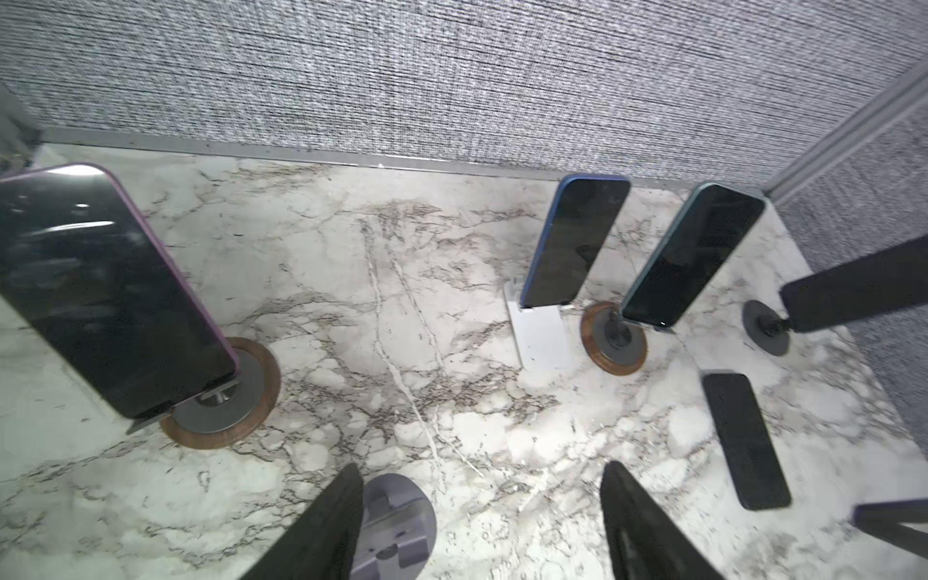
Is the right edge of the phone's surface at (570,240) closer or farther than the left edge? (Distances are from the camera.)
farther
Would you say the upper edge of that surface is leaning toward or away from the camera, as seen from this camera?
toward
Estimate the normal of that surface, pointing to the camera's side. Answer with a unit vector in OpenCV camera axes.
x=0.22, y=0.70, z=-0.68
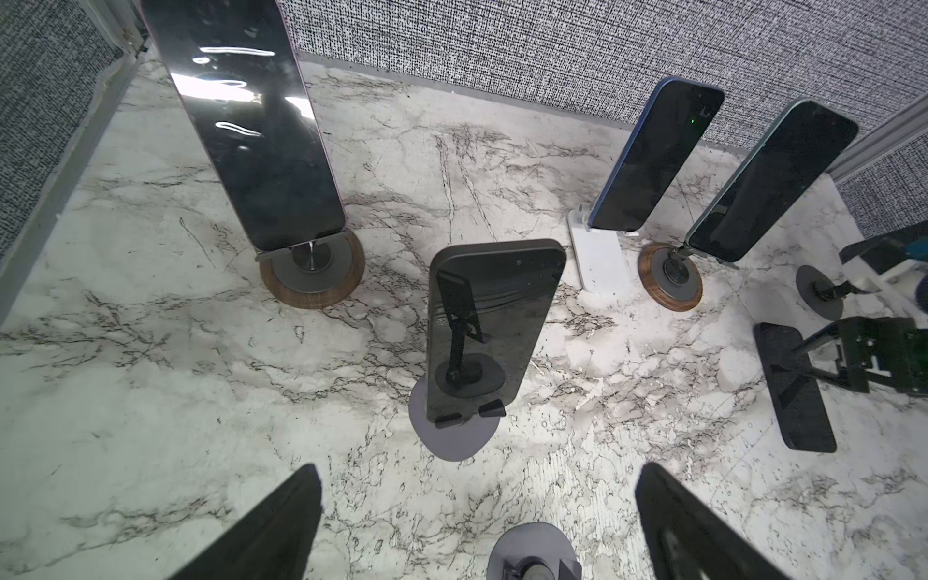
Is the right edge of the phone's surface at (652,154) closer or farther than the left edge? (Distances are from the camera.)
farther
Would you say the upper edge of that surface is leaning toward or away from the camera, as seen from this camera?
toward
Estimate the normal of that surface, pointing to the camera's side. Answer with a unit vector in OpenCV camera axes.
x=0.12, y=0.73, z=-0.67
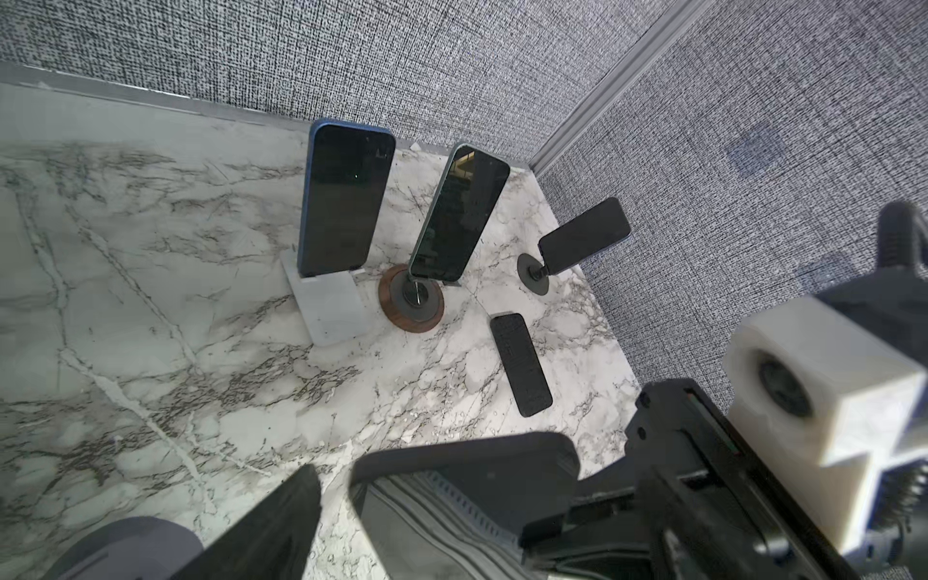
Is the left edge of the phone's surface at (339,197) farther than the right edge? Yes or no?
no
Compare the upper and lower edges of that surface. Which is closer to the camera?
upper
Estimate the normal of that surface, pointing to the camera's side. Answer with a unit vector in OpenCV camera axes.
x=0.59, y=0.69, z=-0.42
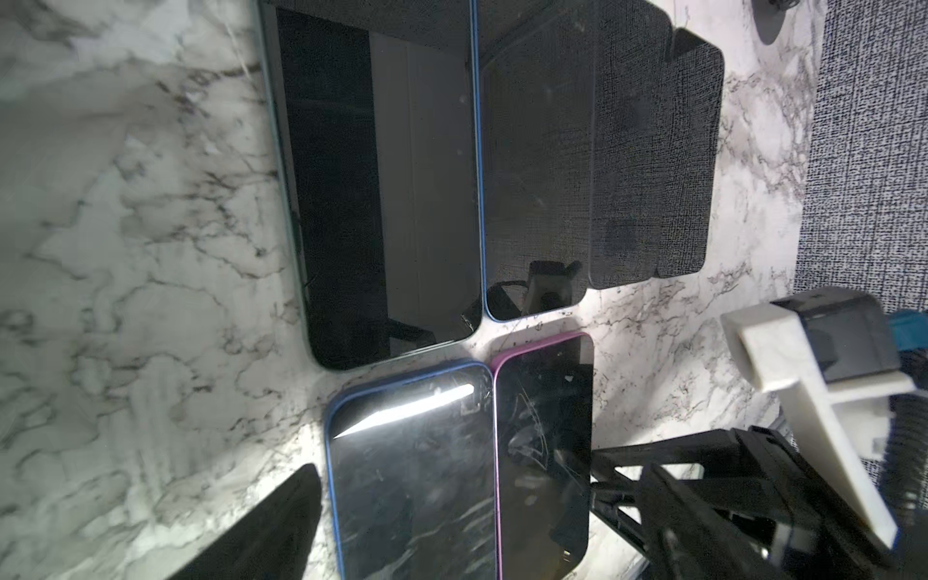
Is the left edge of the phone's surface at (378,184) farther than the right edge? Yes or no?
no
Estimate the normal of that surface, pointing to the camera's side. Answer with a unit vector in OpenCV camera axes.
x=0.52, y=0.13, z=-0.85
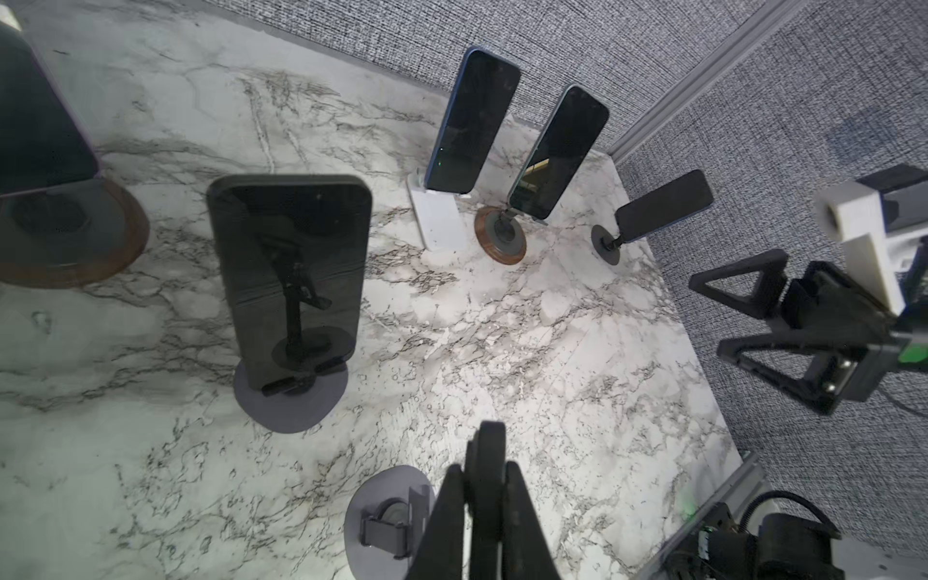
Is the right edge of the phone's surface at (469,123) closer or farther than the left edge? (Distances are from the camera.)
farther
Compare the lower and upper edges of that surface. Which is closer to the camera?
upper
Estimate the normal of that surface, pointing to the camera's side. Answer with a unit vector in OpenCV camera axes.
x=0.43, y=0.74, z=-0.52
